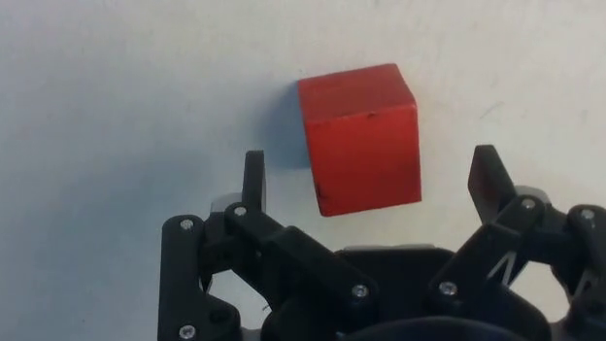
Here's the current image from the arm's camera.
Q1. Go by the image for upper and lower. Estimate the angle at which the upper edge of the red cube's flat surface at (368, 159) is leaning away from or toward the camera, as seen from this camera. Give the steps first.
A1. Normal (right, down, forward): [0.04, 0.46, -0.89]
Result: Toward by 26 degrees.

